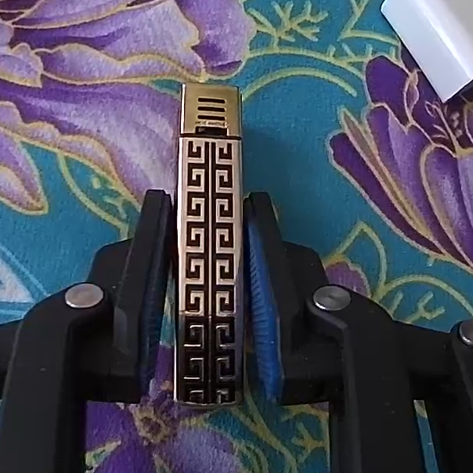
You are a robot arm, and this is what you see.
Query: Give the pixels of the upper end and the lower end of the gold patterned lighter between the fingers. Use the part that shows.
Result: (209, 83) and (208, 405)
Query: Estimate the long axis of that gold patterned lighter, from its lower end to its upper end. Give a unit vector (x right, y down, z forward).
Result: (-0.01, -1.00, 0.08)
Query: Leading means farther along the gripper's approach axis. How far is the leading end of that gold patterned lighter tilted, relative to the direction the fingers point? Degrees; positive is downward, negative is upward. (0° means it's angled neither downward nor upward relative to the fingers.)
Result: -51
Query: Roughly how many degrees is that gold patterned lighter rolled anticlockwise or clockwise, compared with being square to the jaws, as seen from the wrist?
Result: 0 degrees
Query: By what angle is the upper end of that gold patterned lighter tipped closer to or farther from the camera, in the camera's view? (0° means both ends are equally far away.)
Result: 4 degrees farther
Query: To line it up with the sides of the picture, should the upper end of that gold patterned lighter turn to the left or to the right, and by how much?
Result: 0 degrees
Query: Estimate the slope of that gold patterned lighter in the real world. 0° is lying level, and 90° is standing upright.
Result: 6 degrees
